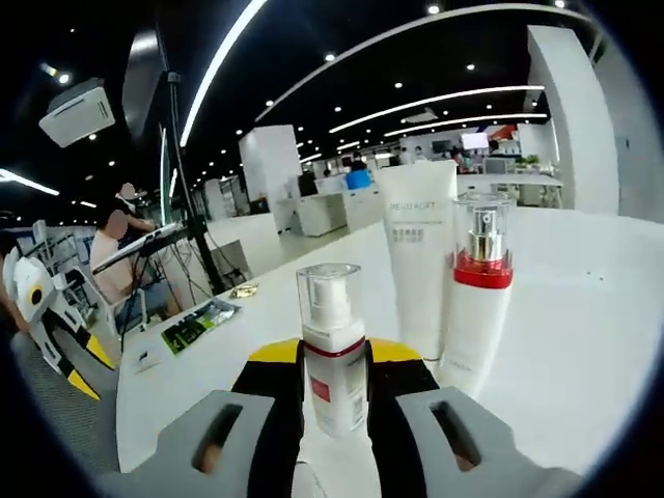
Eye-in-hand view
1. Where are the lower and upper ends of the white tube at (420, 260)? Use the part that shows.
(414, 358) and (414, 160)
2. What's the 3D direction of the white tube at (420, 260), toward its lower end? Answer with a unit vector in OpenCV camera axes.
[0.11, 0.97, 0.23]
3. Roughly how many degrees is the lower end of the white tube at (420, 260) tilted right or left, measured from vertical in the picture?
0 deg
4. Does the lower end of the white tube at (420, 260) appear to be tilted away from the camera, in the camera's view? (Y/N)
Y
